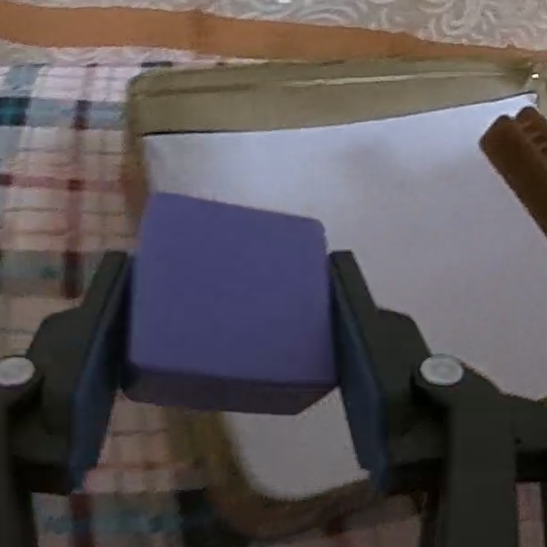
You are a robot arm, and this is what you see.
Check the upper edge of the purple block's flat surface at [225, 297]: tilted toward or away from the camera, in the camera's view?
Away from the camera

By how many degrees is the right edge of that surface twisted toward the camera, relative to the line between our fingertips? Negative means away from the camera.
-12

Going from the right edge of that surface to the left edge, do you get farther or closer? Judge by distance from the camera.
Closer

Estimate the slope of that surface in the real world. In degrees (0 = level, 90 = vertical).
8 deg

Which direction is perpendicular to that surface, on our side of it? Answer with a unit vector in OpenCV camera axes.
(0.28, -0.49, -0.82)

